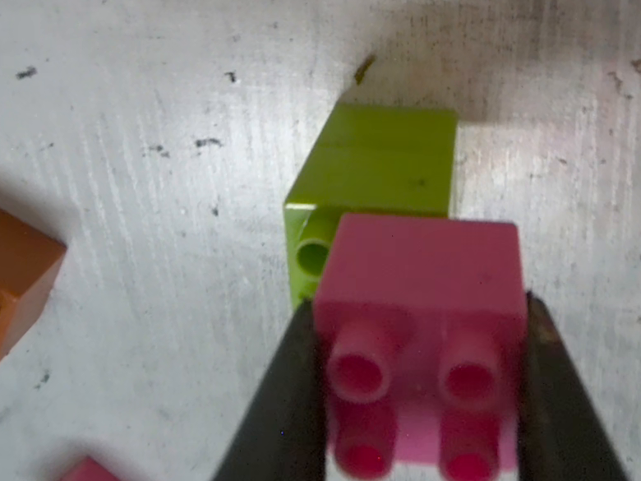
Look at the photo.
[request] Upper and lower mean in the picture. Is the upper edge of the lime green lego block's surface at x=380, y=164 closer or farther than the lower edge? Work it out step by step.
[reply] Normal (right, down, forward): [-0.07, -0.69, -0.72]
Result: Farther
